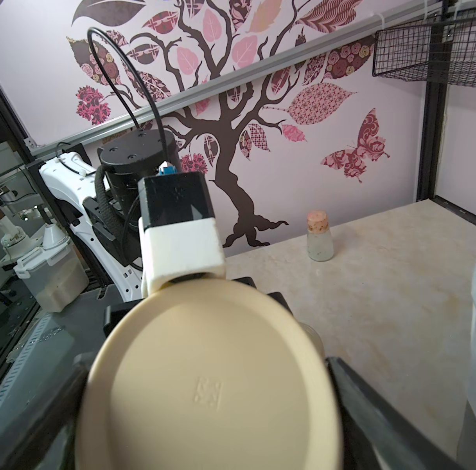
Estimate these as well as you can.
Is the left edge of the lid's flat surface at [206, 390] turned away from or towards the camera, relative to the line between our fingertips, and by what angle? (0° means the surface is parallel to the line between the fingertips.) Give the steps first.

Normal (right, down, forward): x=0.01, y=-0.61, z=-0.79
Line between the fingertips: x=0.99, y=0.01, z=0.11
Result: away by 4 deg

